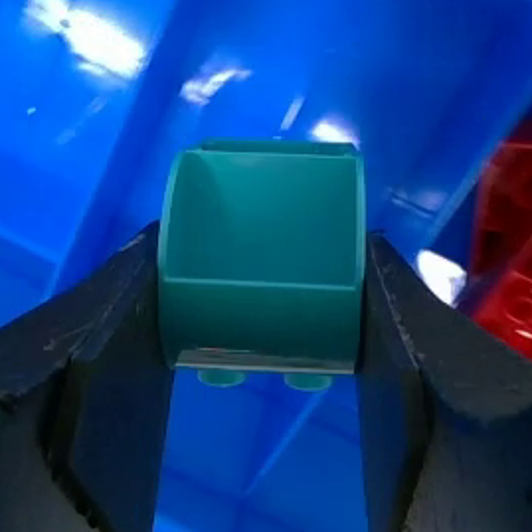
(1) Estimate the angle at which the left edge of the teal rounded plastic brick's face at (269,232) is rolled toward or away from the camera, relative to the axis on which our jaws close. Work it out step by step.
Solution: Normal (right, down, forward): (-0.01, -0.27, -0.96)
Line between the fingertips: (1.00, 0.01, -0.04)
Result: toward by 1 degree
